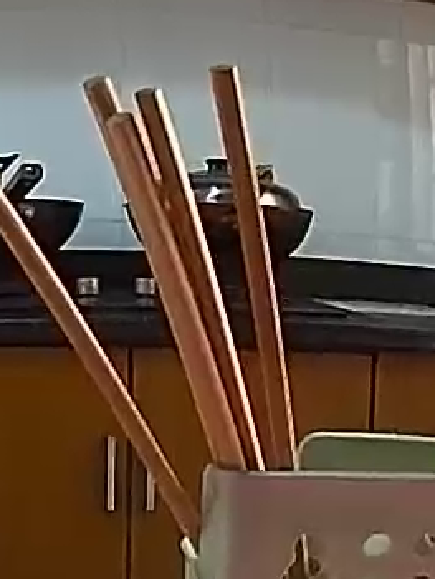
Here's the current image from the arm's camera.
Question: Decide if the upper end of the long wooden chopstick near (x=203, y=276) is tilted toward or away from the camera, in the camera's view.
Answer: toward

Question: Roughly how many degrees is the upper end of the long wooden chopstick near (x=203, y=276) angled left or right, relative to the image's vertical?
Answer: left by 17 degrees

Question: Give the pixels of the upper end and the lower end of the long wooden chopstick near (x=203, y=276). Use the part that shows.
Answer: (x=143, y=88) and (x=255, y=467)

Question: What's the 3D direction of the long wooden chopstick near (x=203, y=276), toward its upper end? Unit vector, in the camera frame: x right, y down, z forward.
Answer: [-0.23, -0.87, -0.43]

